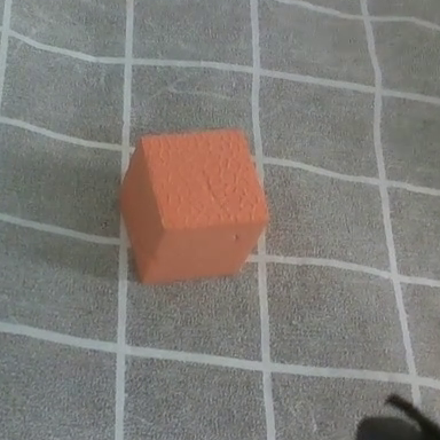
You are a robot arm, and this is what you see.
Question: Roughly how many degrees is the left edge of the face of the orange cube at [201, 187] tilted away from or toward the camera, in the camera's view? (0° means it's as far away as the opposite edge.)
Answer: 19° toward the camera

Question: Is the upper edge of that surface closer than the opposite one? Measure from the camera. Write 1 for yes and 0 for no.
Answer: 0

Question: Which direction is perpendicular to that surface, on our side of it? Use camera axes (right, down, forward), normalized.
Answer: (0.29, -0.52, -0.80)

